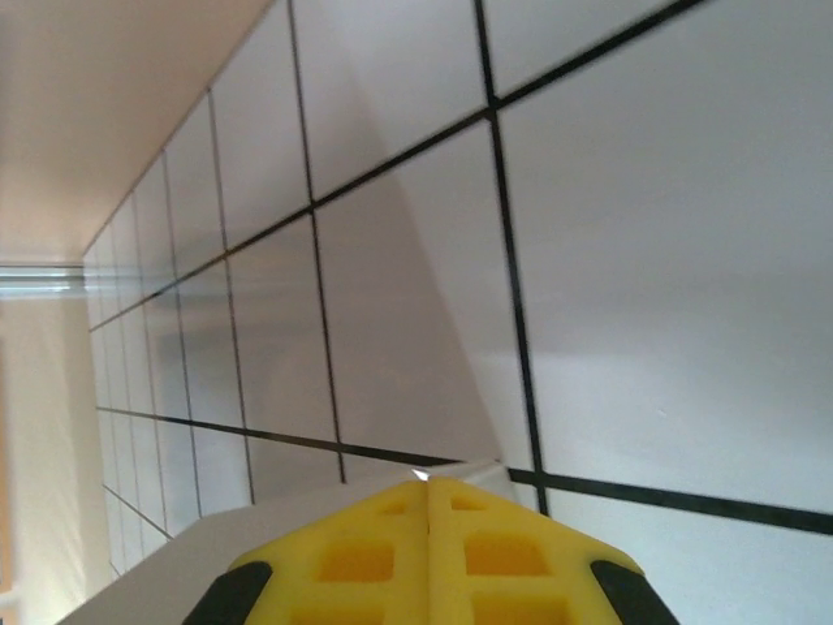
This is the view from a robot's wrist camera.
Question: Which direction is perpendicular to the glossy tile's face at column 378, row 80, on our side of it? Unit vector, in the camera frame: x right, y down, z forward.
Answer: [-0.76, 0.06, -0.65]

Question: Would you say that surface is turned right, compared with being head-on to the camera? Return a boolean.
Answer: false

